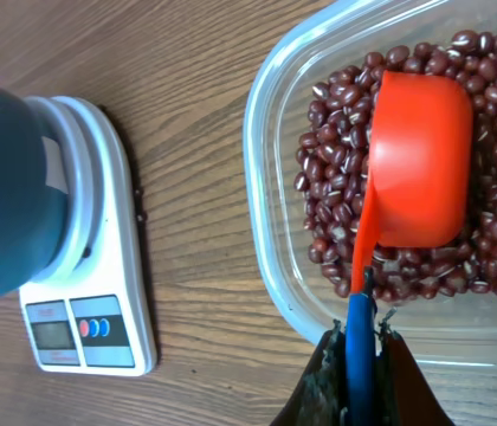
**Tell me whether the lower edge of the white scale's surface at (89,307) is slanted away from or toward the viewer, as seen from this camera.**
away

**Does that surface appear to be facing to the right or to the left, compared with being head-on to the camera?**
left

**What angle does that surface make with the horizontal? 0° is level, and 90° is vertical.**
5°

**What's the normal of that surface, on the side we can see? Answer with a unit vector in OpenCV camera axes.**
[-0.69, 0.10, -0.72]

